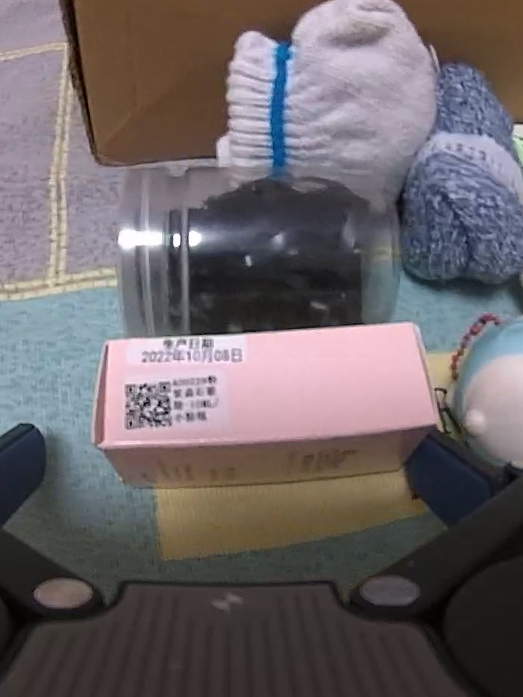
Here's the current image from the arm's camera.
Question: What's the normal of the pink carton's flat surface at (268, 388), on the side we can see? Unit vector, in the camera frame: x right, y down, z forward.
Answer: x=0.03, y=-0.42, z=-0.91

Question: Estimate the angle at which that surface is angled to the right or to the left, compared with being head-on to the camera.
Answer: Right by 2 degrees.

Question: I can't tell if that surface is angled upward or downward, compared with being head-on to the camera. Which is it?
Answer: Up.

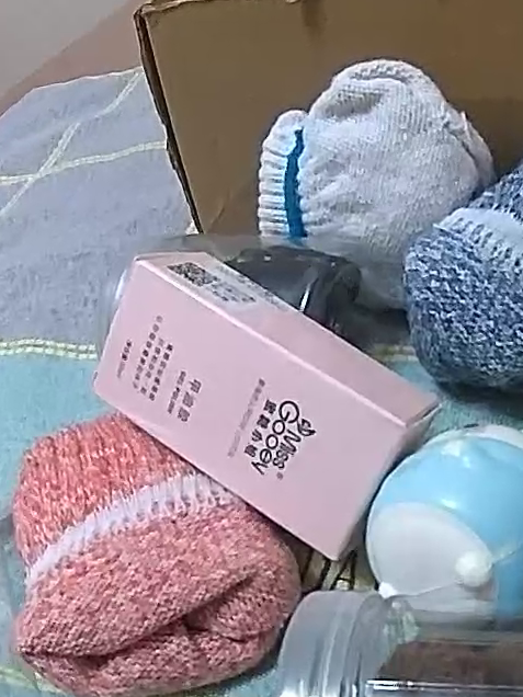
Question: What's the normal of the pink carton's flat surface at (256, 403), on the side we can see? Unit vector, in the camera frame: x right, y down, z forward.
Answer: x=-0.47, y=0.11, z=-0.87

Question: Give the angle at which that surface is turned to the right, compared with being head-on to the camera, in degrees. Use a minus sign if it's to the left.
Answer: -29

